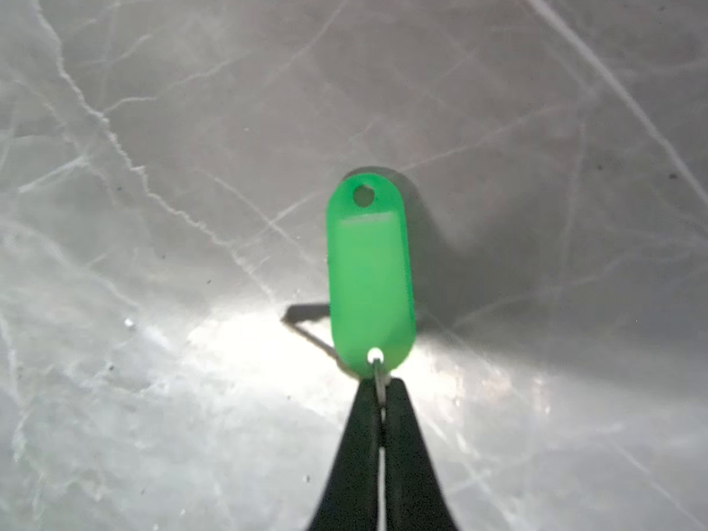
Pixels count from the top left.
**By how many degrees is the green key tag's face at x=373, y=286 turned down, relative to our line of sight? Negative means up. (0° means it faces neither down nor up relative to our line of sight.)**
16

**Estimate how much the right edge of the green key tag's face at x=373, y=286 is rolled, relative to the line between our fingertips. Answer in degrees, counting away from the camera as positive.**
-1

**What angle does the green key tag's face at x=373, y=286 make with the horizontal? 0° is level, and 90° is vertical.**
11 degrees

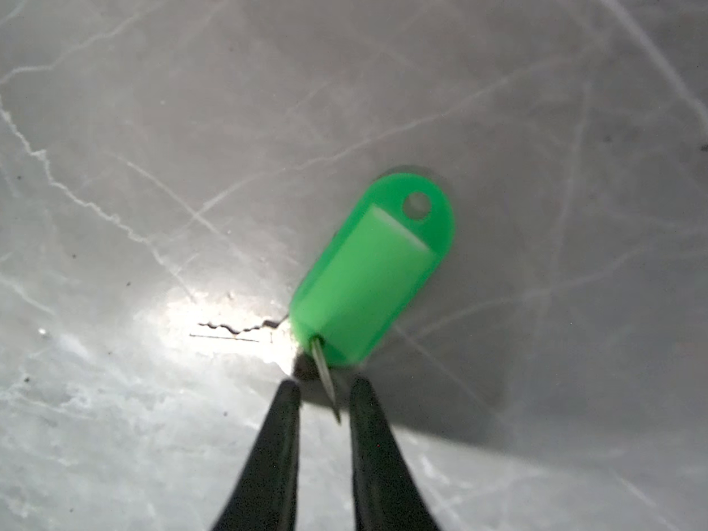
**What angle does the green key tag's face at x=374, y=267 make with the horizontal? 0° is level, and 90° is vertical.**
3 degrees

